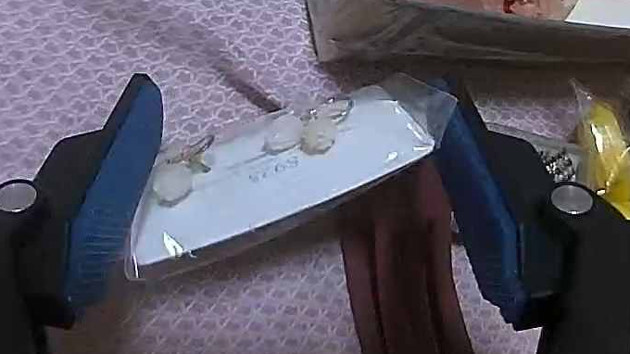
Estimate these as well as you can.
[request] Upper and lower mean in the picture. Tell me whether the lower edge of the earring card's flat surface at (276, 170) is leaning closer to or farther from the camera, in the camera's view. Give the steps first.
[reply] Normal (right, down, forward): (-0.04, -0.44, -0.90)
Result: closer
